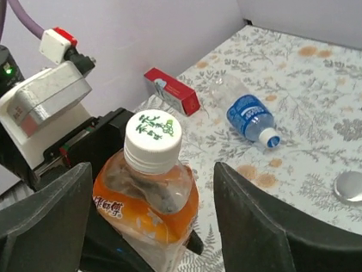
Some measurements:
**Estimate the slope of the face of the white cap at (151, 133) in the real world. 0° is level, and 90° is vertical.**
25°

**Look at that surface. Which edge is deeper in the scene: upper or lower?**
the upper edge

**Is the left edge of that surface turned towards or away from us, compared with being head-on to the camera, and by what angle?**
0°

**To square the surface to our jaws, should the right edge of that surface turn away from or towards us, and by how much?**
turn it towards us by 1°

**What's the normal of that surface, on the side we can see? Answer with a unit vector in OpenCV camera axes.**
x=0.07, y=-0.64, z=-0.77

